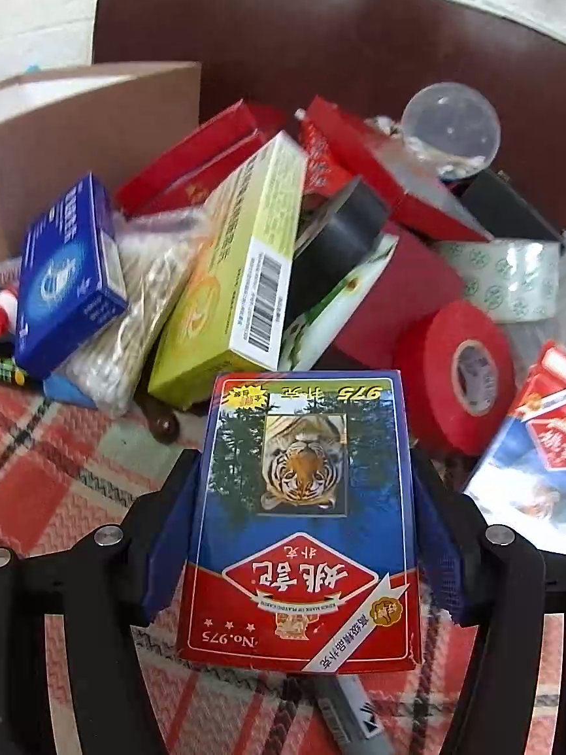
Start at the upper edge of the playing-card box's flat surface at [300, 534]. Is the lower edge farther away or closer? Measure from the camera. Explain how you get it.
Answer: Normal (right, down, forward): x=-0.13, y=-0.58, z=-0.80
Result: Closer.
